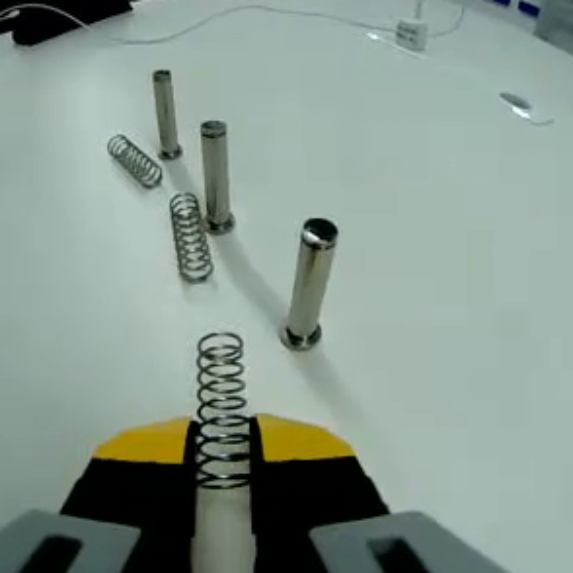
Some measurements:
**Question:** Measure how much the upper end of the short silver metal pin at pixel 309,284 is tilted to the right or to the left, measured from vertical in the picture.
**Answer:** 10 deg right

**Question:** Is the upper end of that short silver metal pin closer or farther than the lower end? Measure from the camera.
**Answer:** closer

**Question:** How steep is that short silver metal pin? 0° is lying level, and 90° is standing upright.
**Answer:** 89 deg

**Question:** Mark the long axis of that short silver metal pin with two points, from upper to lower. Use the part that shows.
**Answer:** 320,218 and 297,350

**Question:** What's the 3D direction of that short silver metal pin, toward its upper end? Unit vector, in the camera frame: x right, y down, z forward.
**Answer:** x=0.07, y=-0.64, z=-0.76

